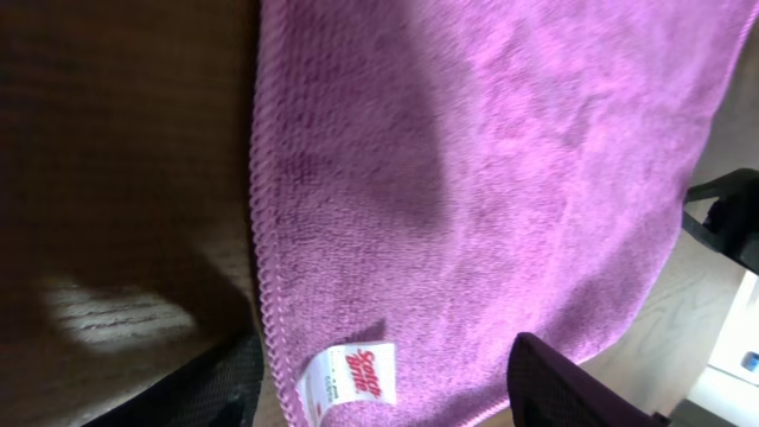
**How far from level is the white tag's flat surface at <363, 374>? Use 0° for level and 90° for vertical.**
10°.

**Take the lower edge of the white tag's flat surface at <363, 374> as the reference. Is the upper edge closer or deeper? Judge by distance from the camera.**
Closer.

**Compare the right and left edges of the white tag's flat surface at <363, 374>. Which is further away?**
The right edge.

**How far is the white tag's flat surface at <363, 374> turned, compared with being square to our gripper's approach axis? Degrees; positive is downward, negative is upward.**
-15

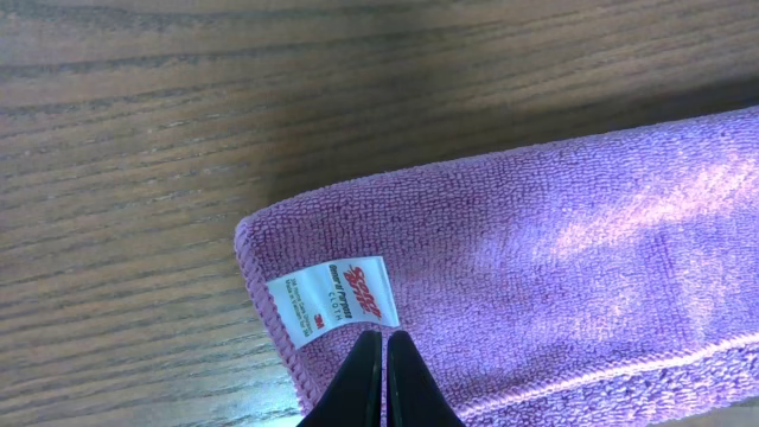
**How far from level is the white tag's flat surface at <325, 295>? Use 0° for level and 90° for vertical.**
8°.

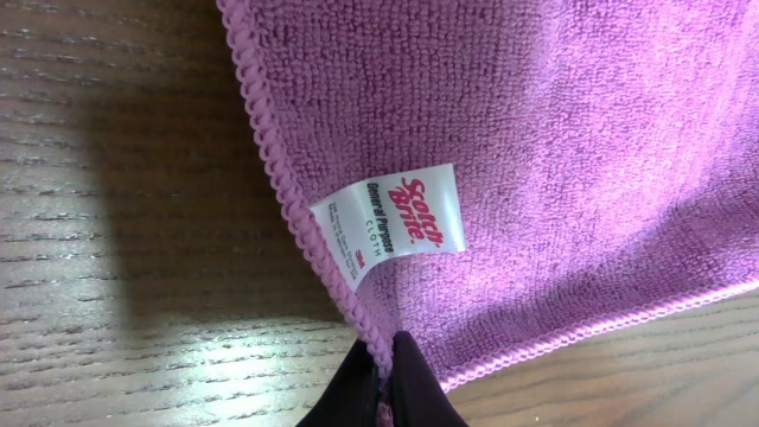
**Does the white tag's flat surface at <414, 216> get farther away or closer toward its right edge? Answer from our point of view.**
Farther away.

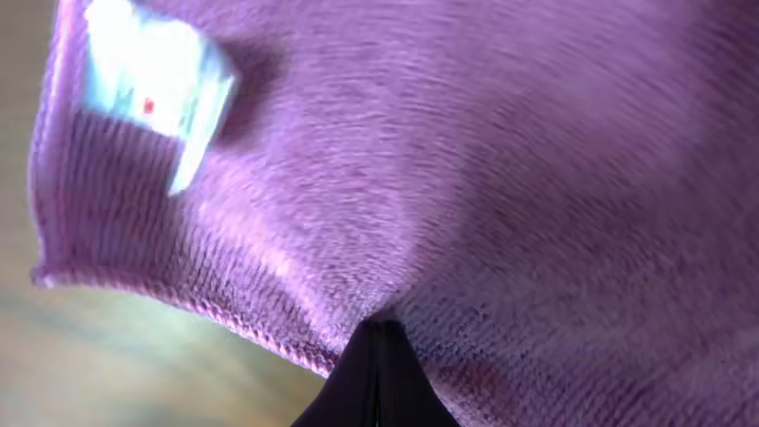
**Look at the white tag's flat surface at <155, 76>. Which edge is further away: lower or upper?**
The lower edge.

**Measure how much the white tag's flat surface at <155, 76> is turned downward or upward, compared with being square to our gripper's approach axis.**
Downward by 2°.

